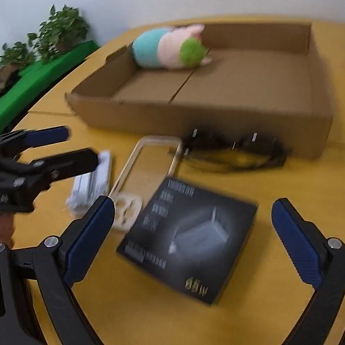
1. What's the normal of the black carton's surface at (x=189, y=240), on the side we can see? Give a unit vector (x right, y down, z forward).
[-0.28, -0.57, -0.77]
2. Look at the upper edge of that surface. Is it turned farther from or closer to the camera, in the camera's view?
Farther from the camera
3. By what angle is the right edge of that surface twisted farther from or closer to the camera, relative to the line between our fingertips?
12° closer to the camera
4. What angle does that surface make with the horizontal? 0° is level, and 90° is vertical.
1°
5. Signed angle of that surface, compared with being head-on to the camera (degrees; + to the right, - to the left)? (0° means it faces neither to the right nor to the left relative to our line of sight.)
-13
